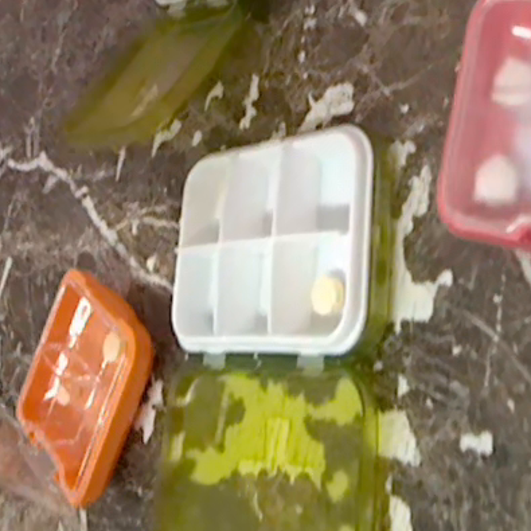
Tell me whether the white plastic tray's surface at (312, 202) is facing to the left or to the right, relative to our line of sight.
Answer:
Left.
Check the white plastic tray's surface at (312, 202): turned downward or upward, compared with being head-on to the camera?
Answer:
Up.
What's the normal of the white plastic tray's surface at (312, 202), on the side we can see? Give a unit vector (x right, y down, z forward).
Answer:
(-0.70, -0.14, -0.70)
